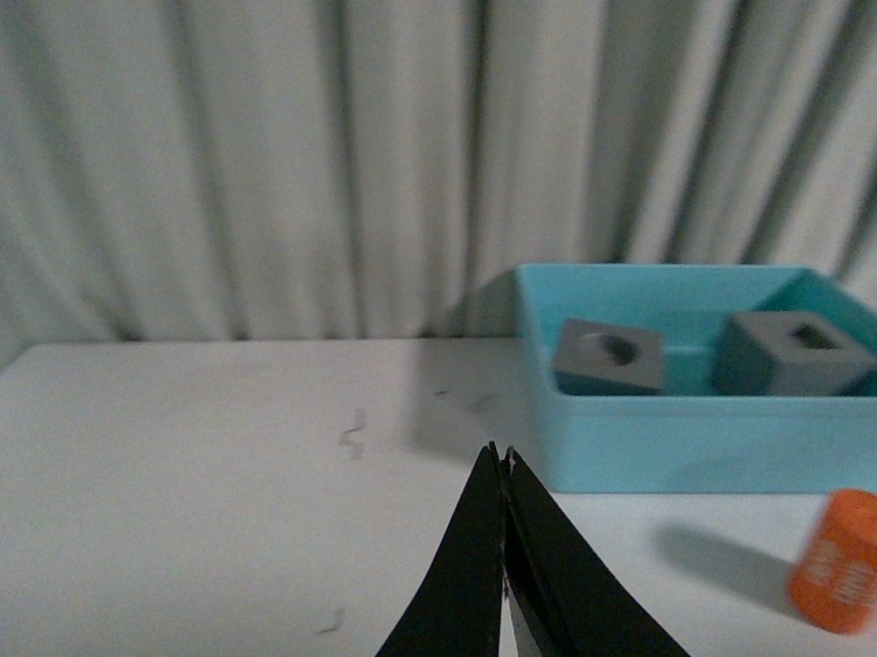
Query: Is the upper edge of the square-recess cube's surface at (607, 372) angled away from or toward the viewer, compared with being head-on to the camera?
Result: away from the viewer
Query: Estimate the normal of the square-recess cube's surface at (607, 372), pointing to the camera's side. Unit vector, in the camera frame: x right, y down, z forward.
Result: [0.00, -0.81, -0.58]
